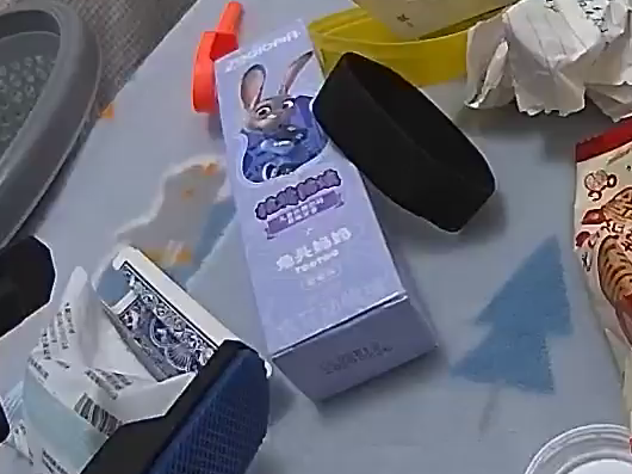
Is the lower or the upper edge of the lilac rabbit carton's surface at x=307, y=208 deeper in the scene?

The upper edge

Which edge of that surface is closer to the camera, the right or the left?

The right edge

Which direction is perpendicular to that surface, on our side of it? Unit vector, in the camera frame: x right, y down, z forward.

(-0.40, -0.57, -0.72)

